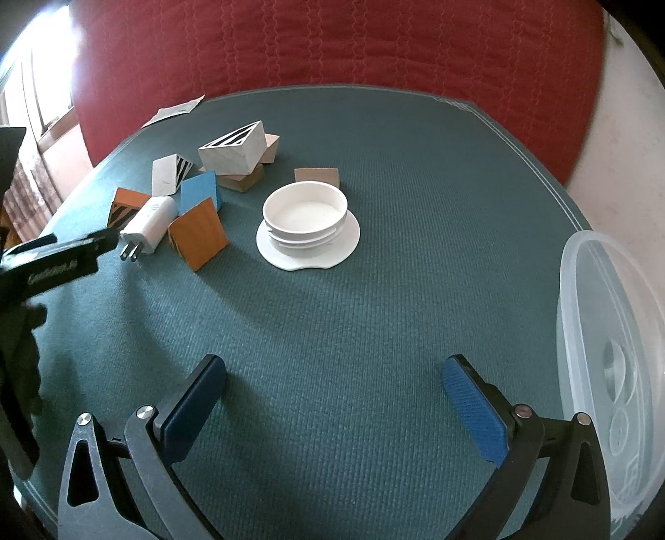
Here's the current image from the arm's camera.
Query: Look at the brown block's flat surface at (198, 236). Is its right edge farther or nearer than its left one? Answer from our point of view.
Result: farther
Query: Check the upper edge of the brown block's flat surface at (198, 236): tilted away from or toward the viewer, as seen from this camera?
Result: toward
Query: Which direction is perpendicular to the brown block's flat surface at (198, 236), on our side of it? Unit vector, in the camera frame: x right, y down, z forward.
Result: (0.75, 0.41, -0.53)
